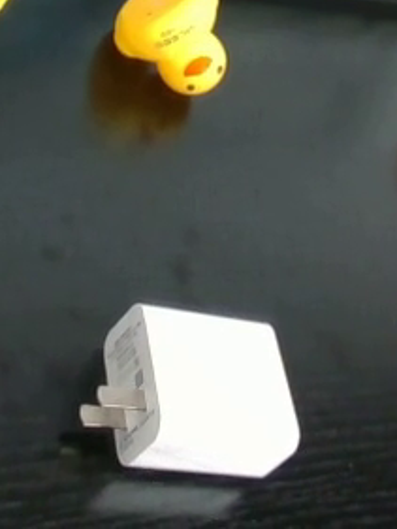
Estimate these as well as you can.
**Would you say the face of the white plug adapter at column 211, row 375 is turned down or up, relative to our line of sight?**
up

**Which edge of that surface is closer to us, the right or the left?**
left

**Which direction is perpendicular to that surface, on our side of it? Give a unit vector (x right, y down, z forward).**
[0.49, -0.53, -0.69]

